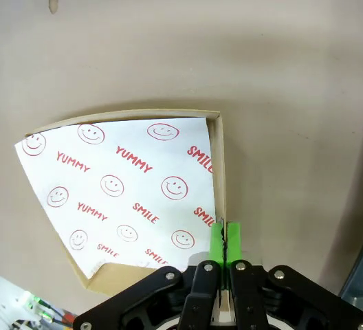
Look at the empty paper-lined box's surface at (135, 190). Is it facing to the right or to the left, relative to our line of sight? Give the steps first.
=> Normal (right, down, forward): [-0.20, 0.42, -0.88]
Result: To the left.
